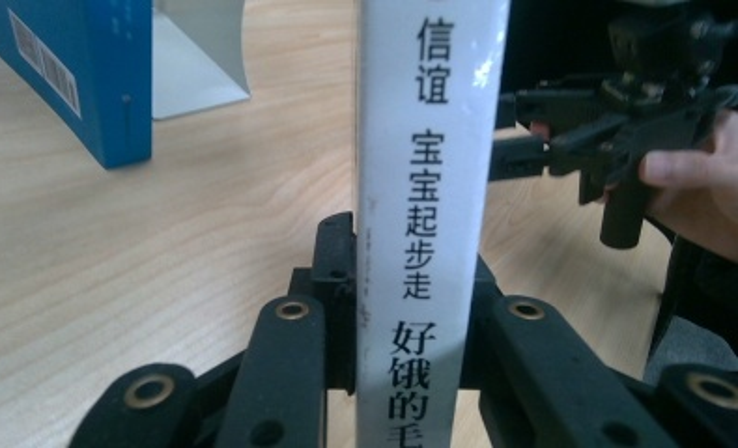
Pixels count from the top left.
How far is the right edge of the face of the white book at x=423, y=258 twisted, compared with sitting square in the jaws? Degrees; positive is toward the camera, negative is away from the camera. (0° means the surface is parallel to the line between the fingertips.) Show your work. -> Normal (right, down, forward): (0.04, 0.33, -0.94)
Line between the fingertips: (1.00, 0.01, 0.06)
Result: 1
